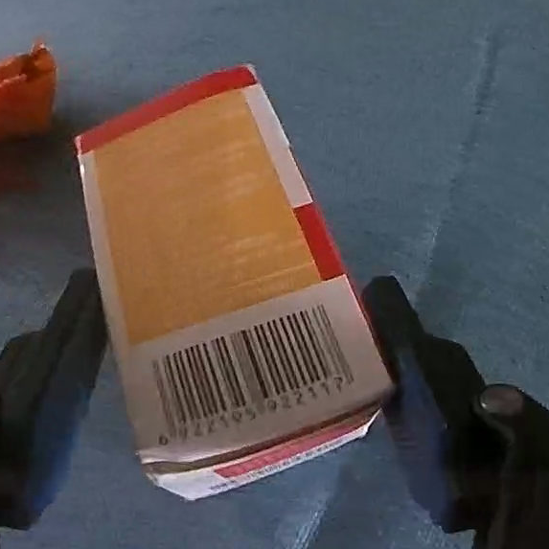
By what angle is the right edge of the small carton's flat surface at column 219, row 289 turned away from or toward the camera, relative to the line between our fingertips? 12° toward the camera.
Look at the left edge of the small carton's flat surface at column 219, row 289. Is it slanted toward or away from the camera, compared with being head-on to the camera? Away from the camera.
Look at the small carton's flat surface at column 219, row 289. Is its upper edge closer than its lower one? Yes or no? No.
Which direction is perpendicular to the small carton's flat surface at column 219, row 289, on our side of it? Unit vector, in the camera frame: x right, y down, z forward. (-0.13, -0.36, -0.93)
